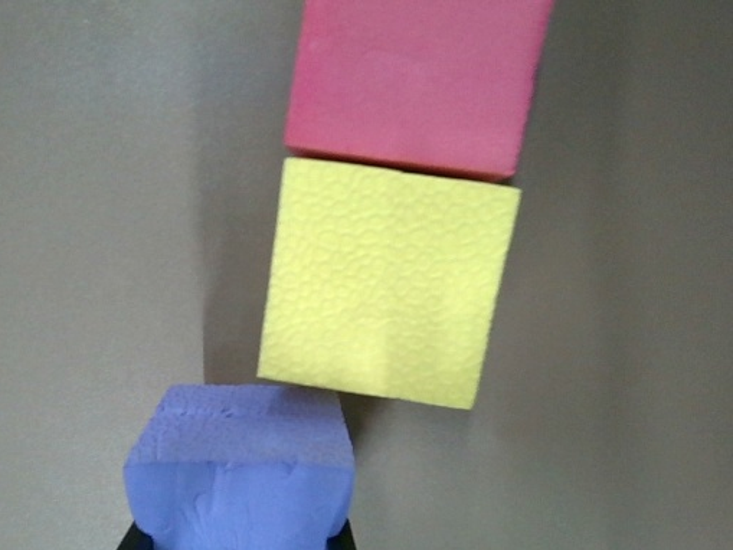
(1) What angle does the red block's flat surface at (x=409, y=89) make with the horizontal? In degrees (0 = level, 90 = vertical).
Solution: 6°
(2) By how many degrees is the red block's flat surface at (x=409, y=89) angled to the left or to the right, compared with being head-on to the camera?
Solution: right by 5°
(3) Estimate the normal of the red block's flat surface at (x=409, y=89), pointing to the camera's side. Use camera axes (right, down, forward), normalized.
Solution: (0.03, 0.08, -1.00)
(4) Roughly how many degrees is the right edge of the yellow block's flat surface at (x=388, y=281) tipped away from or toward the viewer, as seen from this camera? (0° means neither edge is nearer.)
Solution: away by 5°
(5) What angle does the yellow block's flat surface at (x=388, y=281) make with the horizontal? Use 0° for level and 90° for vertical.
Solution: 5°
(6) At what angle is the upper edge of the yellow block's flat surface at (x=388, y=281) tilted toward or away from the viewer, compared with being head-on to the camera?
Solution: toward by 5°
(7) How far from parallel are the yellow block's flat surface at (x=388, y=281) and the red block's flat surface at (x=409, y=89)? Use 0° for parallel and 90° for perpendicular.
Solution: 1°
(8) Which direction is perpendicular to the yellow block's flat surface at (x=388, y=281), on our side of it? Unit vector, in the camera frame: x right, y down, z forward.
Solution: (0.05, 0.08, -1.00)
